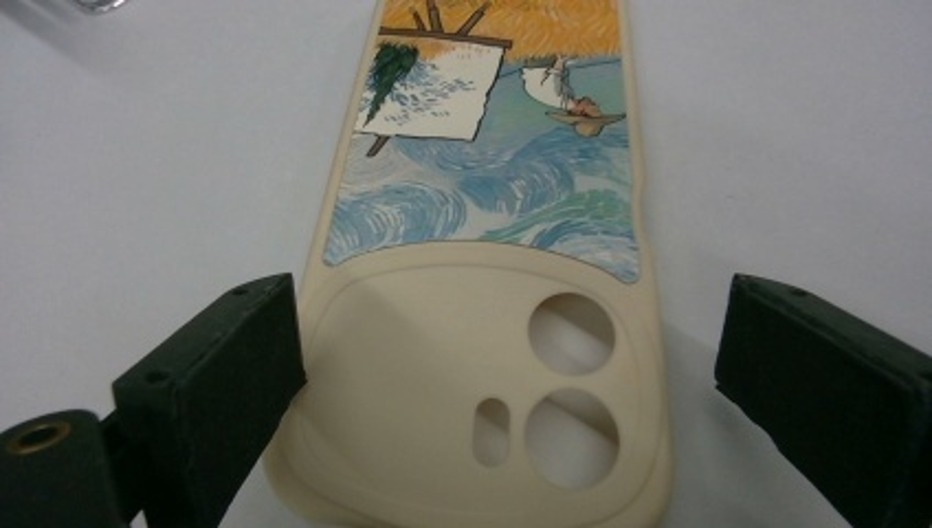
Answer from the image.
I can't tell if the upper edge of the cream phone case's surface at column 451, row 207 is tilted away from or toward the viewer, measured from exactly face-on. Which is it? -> away from the viewer
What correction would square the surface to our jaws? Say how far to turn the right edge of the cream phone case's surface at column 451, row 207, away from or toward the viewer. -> turn it away from the viewer by 3°
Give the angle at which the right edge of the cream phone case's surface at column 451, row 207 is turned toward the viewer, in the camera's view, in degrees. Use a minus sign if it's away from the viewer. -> 5
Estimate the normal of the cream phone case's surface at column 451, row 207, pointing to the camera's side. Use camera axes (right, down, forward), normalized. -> (-0.04, -0.42, -0.91)
